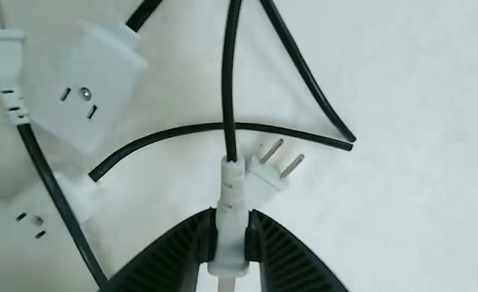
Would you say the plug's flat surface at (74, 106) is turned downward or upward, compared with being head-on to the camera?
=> down
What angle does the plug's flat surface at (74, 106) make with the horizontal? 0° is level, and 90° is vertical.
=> 1°
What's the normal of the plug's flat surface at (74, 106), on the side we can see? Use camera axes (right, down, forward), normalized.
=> [0.02, 0.25, -0.97]
